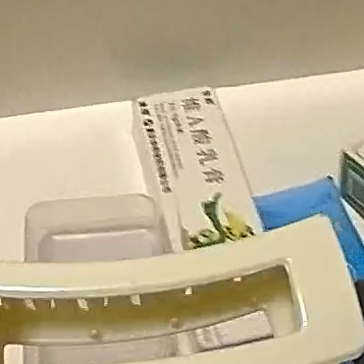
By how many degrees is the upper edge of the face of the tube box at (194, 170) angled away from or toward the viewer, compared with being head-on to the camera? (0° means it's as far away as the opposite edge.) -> 34° away from the viewer
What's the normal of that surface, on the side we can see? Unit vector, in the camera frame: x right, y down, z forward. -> (0.04, -0.55, -0.84)
